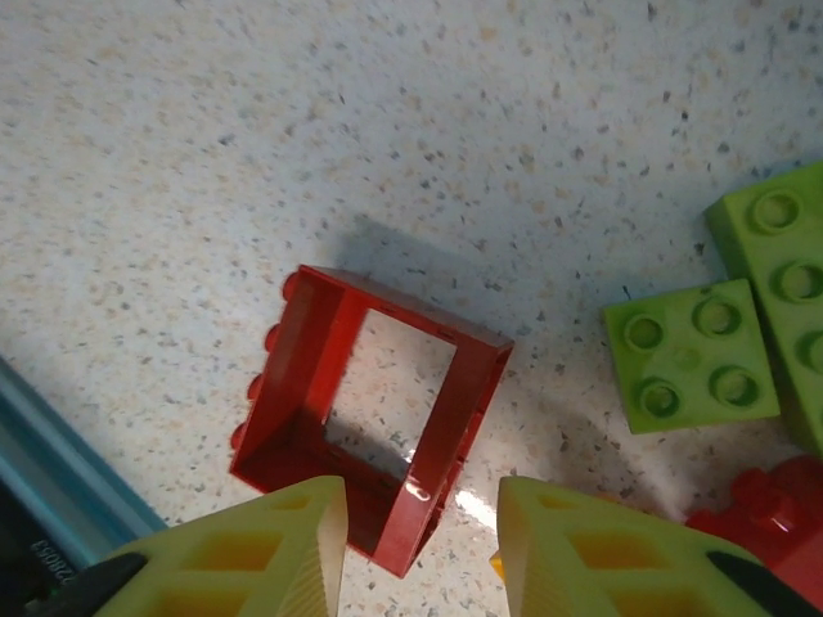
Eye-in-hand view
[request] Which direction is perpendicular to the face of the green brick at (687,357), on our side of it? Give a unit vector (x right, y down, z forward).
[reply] [-0.32, 0.00, -0.95]
